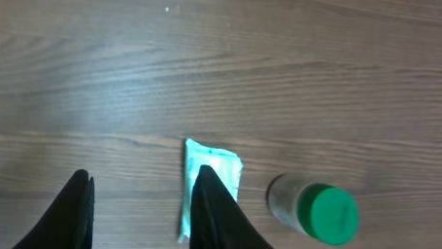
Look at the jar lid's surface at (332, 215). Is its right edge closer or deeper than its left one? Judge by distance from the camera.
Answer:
Deeper
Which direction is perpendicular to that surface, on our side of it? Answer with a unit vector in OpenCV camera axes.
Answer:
x=0.46, y=0.02, z=-0.89
